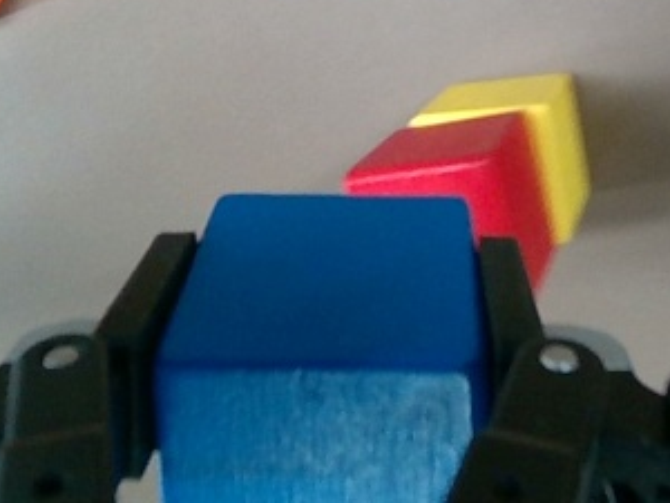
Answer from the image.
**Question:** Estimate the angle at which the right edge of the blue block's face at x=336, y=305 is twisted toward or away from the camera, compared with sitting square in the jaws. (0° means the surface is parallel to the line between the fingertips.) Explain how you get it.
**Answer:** Normal (right, down, forward): (-0.06, -0.81, -0.59)
Line between the fingertips: (1.00, 0.00, -0.07)
Result: toward the camera by 1°

